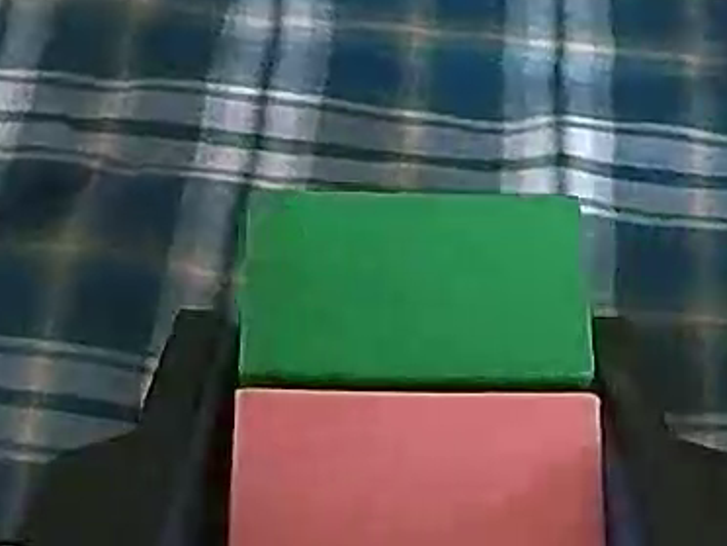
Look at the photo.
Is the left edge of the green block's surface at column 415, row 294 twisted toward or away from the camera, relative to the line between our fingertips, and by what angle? 1 degree toward
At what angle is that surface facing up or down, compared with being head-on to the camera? 28 degrees up
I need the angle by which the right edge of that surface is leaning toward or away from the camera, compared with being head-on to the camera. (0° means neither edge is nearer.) 3 degrees away
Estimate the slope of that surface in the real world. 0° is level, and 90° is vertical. 3 degrees
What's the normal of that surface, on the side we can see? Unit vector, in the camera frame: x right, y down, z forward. (0.01, -0.48, -0.88)
